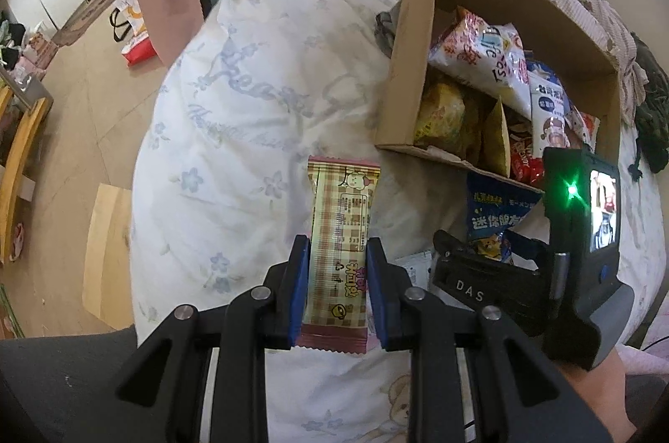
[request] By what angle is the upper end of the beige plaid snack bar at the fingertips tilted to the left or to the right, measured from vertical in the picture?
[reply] Right by 5 degrees
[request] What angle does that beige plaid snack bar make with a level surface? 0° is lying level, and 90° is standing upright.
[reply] 3 degrees
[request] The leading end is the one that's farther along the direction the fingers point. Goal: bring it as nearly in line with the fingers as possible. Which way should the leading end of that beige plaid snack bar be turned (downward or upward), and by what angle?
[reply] Turn it down by 52 degrees
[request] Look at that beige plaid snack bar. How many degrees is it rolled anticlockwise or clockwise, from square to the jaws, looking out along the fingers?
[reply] Clockwise by 6 degrees
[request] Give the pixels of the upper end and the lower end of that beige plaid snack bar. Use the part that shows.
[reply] (346, 159) and (330, 351)
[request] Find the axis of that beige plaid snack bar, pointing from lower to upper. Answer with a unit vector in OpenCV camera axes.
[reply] x=0.09, y=-0.97, z=0.24
